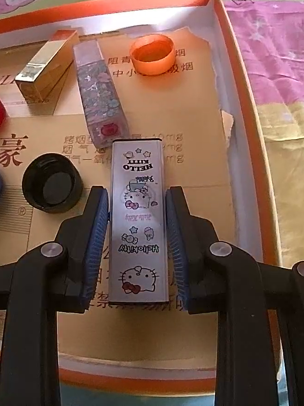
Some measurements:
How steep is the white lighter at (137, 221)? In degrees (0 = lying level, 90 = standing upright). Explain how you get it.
Ends: upper (137, 138); lower (138, 304)
Axis, lower to upper (right, down, forward): (-0.02, -0.96, 0.28)
Up: (-0.10, -0.36, -0.93)
Result: 5 deg
